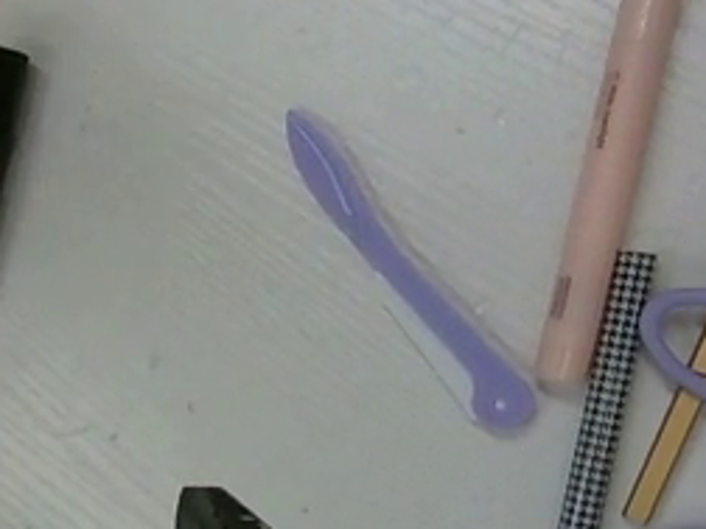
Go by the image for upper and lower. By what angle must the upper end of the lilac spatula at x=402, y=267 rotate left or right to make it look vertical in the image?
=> turn it right by 39°
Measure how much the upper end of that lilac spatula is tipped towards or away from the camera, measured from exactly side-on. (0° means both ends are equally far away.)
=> away by 8°
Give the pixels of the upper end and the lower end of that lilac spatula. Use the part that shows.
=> x=281, y=117 and x=528, y=425
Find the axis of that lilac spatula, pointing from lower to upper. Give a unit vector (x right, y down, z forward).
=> [-0.60, -0.78, 0.17]
